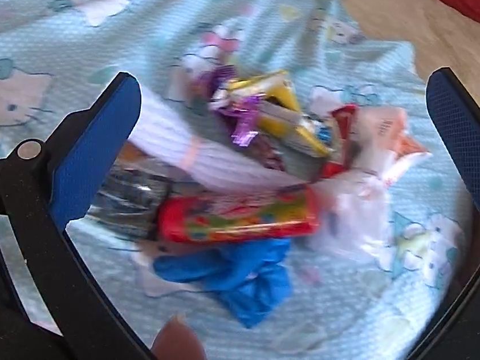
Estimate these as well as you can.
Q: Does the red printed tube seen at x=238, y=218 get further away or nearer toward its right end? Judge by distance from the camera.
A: nearer
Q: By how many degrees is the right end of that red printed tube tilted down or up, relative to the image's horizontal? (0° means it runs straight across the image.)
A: up by 5°
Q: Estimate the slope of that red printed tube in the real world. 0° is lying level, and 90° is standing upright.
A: 40°
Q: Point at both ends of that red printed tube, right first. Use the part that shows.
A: x=318, y=207 and x=158, y=221
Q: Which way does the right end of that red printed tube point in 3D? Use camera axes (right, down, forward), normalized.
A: x=0.93, y=-0.14, z=-0.35
